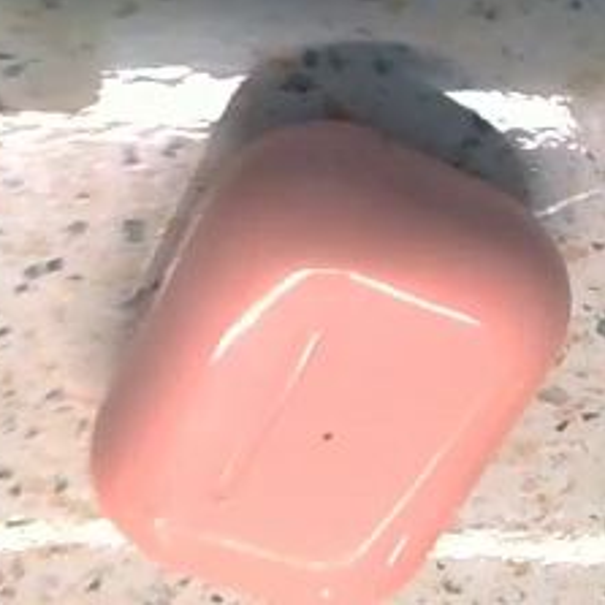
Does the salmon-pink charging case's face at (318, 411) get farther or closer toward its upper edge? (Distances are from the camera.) closer
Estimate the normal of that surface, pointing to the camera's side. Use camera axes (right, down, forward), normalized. x=-0.01, y=0.56, z=-0.83
